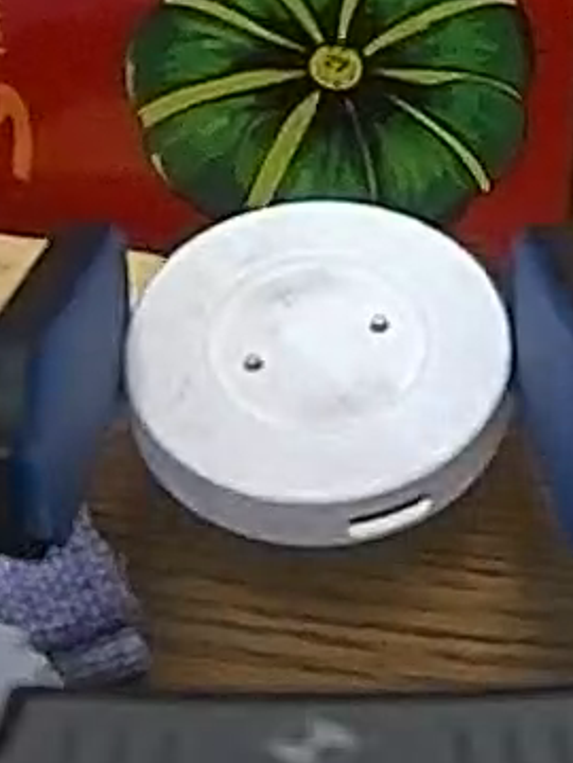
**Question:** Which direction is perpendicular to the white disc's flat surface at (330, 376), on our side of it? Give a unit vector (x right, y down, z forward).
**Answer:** (-0.04, -0.50, -0.86)

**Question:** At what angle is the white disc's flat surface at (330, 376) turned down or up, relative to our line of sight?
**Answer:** 30 degrees up

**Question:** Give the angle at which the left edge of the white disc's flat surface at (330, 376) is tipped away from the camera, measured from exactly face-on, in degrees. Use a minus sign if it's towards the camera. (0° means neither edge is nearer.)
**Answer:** 1

